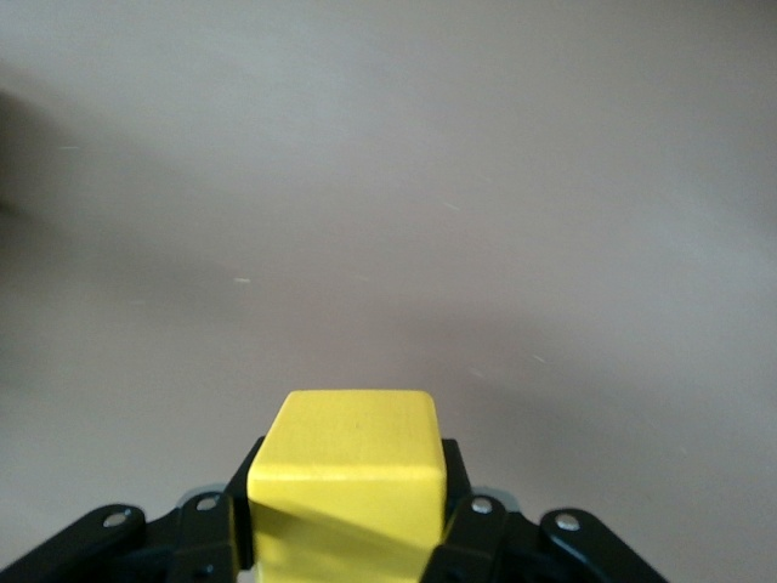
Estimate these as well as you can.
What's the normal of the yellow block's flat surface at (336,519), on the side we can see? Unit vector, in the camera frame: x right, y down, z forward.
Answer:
(-0.02, 0.22, -0.98)
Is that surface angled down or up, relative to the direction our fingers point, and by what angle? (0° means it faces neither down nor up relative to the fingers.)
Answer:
6 deg down.
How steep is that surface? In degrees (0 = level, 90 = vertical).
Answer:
5 deg.
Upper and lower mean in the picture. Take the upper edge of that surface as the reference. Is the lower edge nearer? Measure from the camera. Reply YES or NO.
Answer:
NO
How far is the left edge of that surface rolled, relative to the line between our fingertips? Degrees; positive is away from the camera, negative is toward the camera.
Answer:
2
